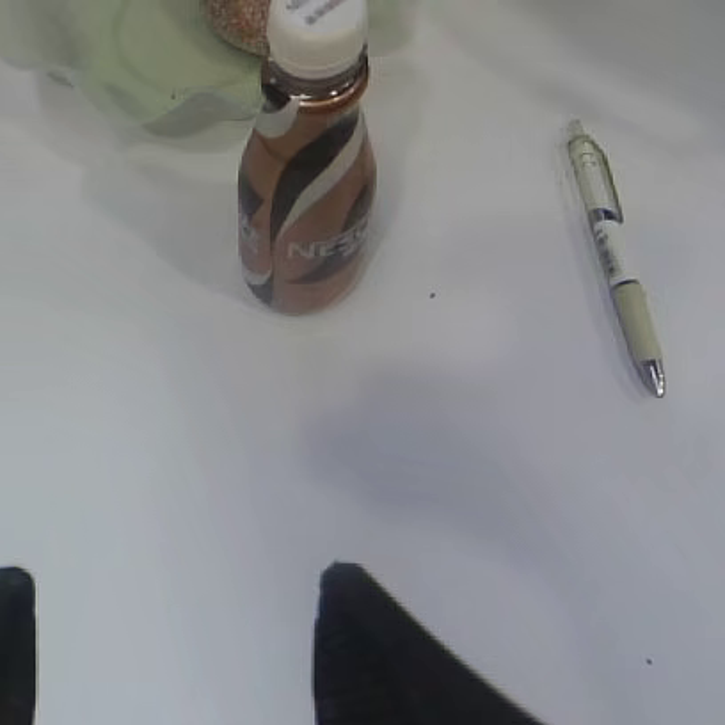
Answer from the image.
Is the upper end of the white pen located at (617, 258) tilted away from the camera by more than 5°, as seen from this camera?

Yep

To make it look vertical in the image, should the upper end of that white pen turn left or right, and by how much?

Turn it right by 16°

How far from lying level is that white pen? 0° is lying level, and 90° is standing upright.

1°

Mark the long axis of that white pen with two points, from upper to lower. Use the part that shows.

(576, 119) and (658, 397)

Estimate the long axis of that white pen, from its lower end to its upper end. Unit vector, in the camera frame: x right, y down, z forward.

(-0.14, -0.90, 0.40)

